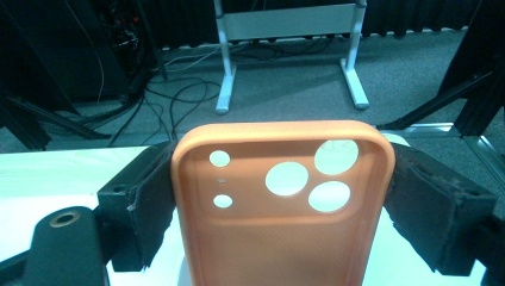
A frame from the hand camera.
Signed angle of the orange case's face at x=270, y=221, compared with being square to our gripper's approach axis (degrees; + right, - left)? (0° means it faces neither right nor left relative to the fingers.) 0
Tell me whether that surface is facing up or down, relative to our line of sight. down
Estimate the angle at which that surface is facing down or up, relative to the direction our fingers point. 2° down
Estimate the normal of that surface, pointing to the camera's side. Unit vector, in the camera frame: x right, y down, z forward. x=0.00, y=0.35, z=-0.94
